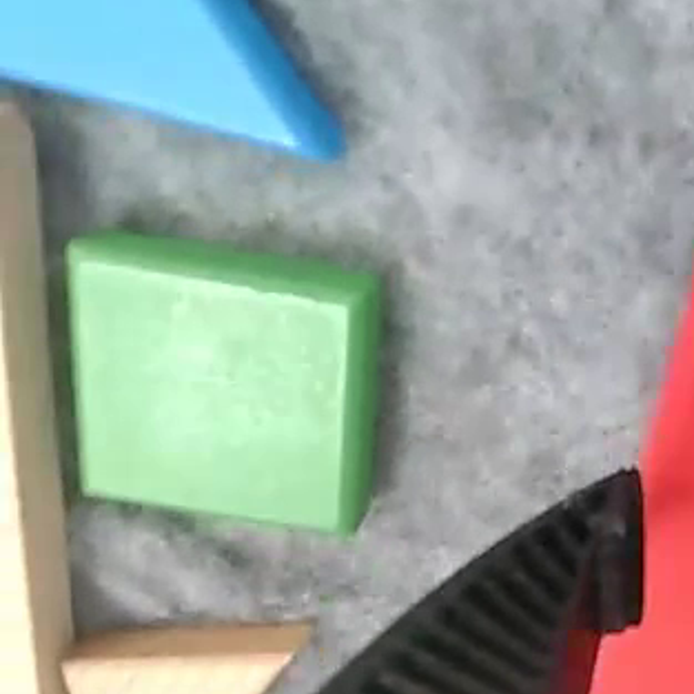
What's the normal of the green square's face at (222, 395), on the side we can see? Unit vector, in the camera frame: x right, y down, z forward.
x=-0.32, y=0.38, z=-0.87
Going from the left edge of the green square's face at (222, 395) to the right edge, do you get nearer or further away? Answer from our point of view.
Nearer
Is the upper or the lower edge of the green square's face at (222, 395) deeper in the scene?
Lower
